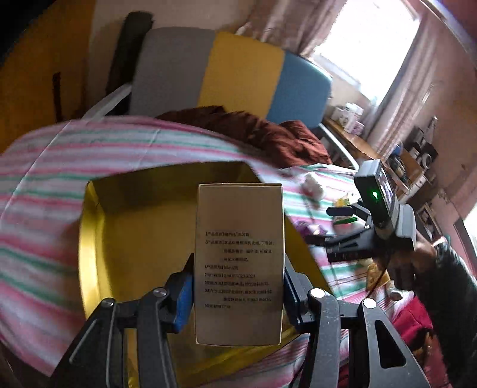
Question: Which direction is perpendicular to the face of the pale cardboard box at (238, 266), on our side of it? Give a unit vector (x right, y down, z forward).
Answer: [-0.01, -0.32, -0.95]

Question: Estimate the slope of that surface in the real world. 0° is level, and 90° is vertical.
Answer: 31 deg.

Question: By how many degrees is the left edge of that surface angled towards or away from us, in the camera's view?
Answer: 1 deg away from us.

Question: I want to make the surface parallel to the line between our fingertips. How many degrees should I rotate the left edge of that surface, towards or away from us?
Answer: Turn it 2 deg towards us.

